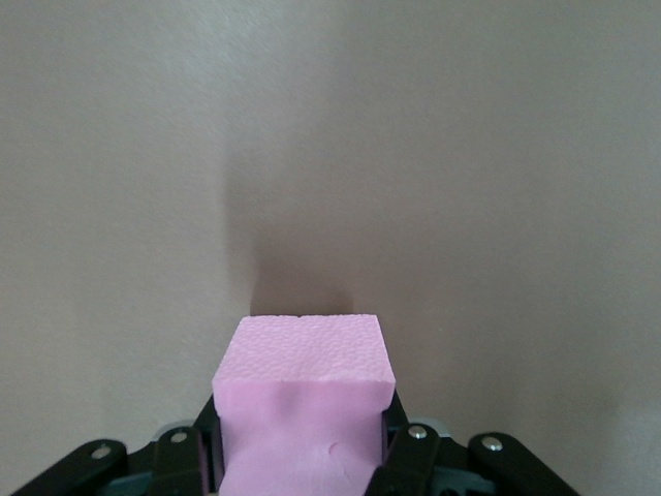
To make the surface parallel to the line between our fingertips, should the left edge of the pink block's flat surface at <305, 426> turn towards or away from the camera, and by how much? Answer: turn it away from the camera by 1°
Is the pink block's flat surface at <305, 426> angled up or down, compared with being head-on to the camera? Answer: down
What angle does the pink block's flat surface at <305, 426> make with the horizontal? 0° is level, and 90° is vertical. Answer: 5°
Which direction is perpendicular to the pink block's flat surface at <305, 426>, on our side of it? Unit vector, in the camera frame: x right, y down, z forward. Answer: (0.03, 0.10, -0.99)
